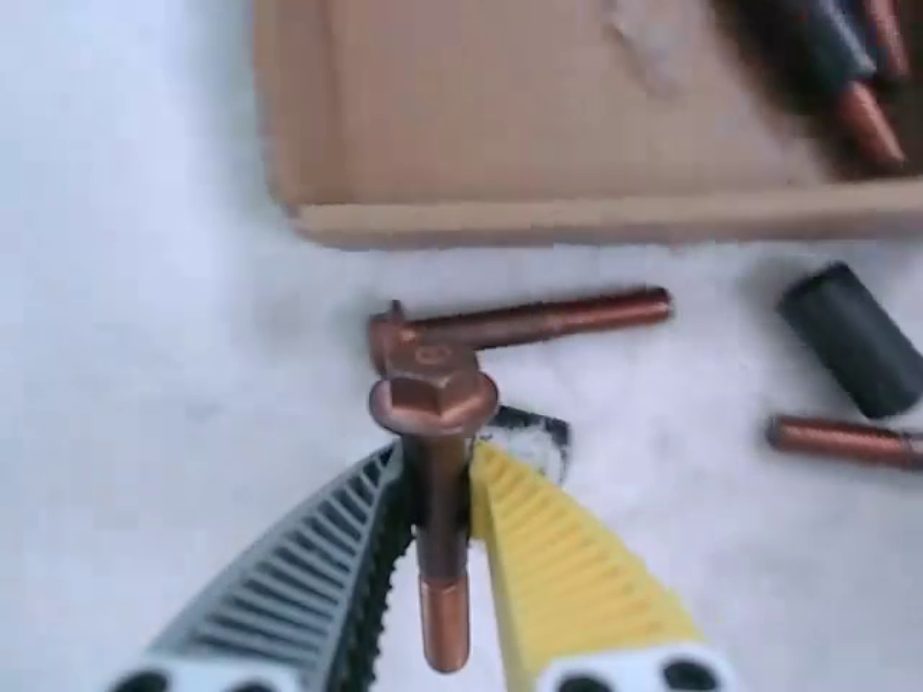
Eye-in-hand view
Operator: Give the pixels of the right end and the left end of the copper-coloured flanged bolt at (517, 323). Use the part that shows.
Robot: (673, 309) and (368, 337)
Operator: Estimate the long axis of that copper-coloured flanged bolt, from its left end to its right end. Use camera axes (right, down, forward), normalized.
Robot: [1.00, -0.09, 0.01]
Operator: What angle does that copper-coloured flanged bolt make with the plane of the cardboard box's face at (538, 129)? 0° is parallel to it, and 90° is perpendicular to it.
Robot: 2°
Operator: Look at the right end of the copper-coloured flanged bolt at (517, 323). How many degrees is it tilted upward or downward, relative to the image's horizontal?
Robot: upward by 5°
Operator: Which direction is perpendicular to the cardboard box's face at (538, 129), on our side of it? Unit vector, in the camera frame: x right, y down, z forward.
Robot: [-0.04, -0.05, -1.00]
